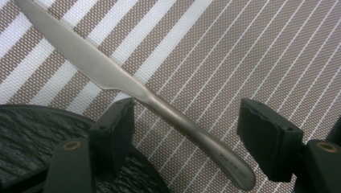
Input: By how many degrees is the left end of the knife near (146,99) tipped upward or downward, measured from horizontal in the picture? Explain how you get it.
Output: Ends: left (12,3); right (258,179)
Result: 36 deg up
